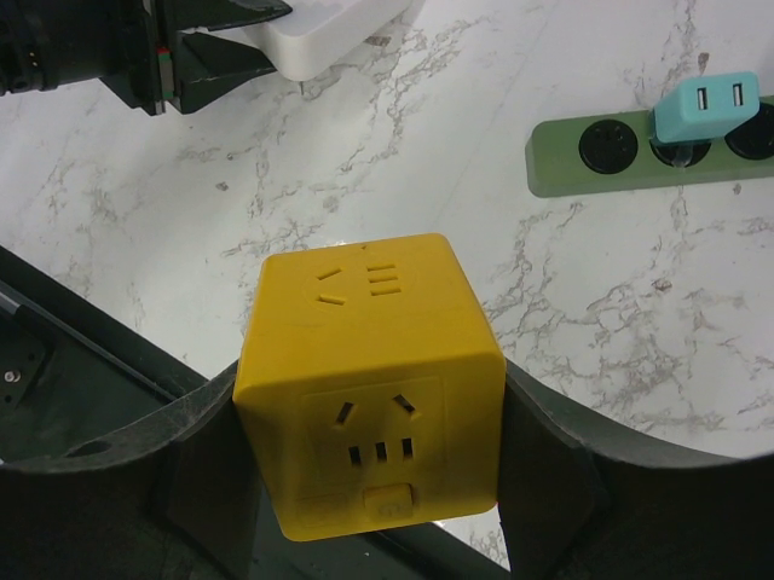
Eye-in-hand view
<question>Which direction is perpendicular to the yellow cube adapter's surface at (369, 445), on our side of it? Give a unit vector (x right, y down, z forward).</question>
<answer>(0.12, 0.45, -0.89)</answer>
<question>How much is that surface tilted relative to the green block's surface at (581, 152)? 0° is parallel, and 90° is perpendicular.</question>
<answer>36 deg</answer>
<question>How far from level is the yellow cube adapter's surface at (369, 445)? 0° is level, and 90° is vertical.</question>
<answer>34 deg</answer>
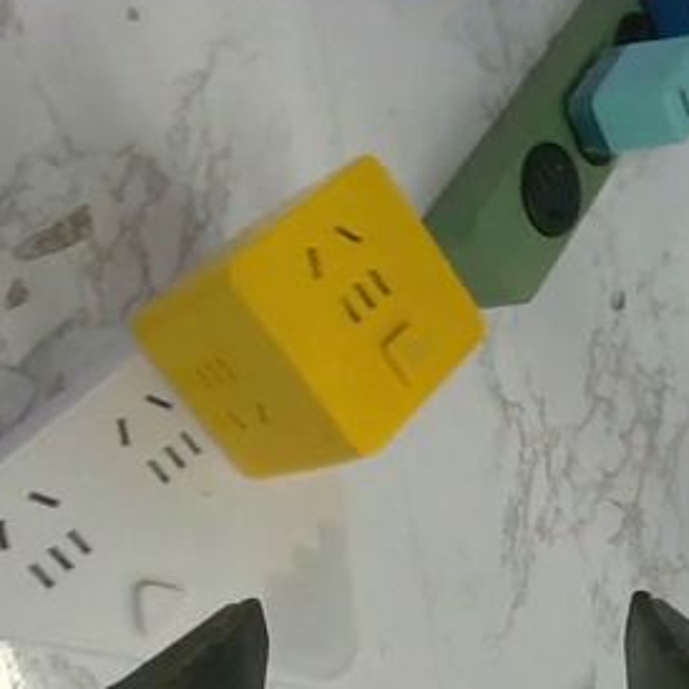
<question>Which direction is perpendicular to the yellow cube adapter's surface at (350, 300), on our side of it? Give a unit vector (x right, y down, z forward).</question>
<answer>(0.54, -0.21, -0.81)</answer>
